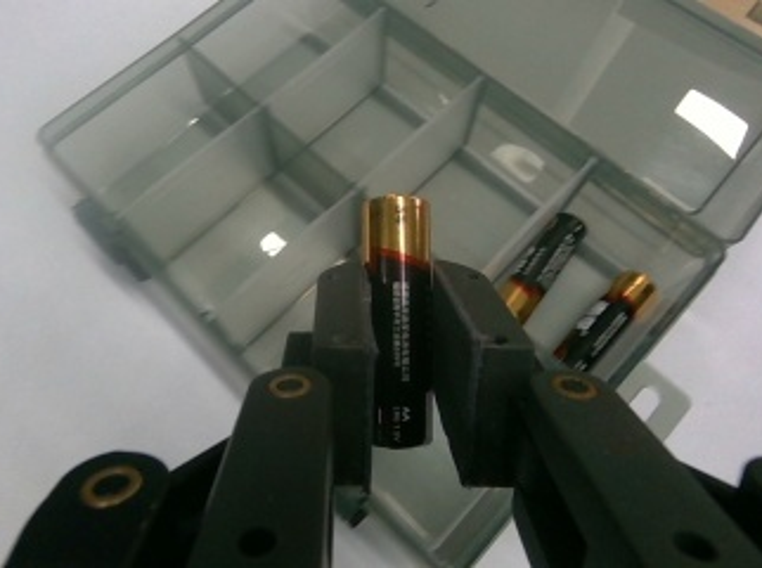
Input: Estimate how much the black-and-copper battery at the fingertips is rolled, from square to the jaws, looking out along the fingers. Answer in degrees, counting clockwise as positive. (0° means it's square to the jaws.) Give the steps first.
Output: Ends: upper (398,194); lower (407,446)
Axis, lower to upper (right, down, forward): [-0.03, -0.98, 0.18]
Fingers: [-0.06, -0.31, 0.95]
Result: -2
